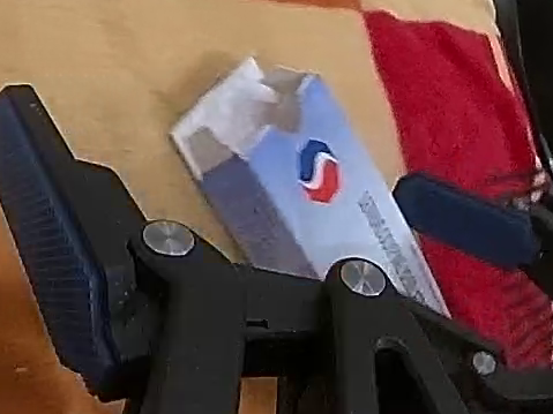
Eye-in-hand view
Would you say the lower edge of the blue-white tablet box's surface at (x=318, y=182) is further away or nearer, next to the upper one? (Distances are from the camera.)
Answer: Nearer.
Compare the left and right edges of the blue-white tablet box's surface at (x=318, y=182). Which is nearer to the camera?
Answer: Left.
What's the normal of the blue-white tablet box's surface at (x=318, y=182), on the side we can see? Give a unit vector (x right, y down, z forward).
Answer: (0.68, -0.24, -0.69)
